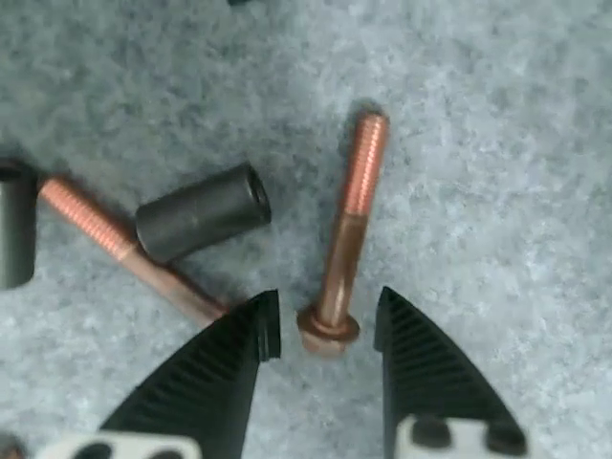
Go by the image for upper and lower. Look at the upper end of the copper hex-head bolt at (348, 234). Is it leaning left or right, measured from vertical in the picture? right
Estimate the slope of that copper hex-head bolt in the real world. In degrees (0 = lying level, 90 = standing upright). 6°
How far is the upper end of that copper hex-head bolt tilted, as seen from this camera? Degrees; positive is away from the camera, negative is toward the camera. -18
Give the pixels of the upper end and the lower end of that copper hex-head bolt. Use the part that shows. (378, 112) and (319, 355)
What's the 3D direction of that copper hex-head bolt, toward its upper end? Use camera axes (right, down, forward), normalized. (0.19, -0.93, -0.30)
